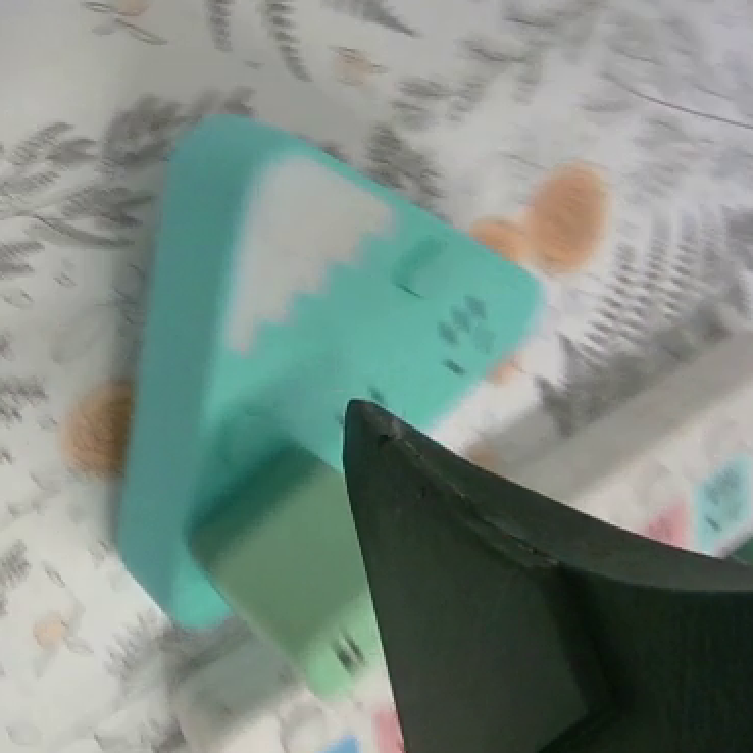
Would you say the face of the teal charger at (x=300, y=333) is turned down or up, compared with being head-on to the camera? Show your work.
Normal (right, down, forward): [0.70, 0.40, -0.59]
Result: down
